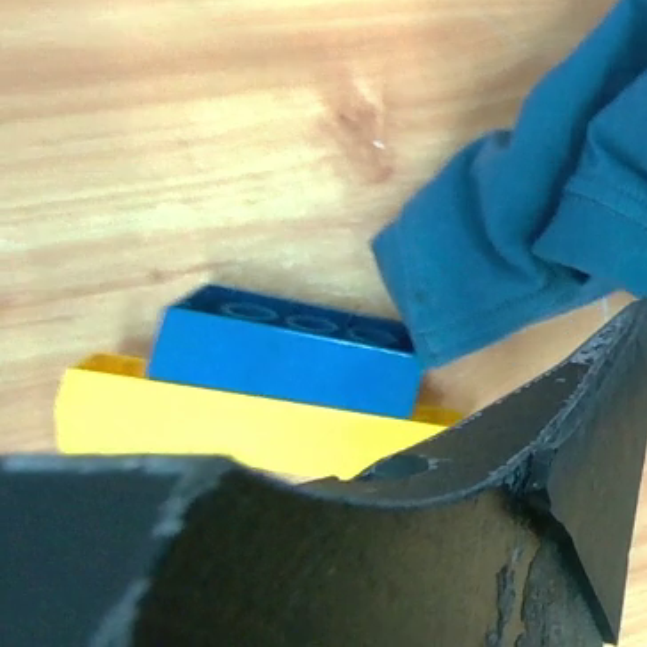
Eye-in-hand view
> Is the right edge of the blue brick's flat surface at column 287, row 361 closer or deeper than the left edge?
closer
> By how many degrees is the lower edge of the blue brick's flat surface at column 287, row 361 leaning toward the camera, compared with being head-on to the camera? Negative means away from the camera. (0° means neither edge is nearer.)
-15
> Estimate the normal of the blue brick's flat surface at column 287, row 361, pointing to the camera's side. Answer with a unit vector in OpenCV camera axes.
[-0.16, 0.22, -0.96]
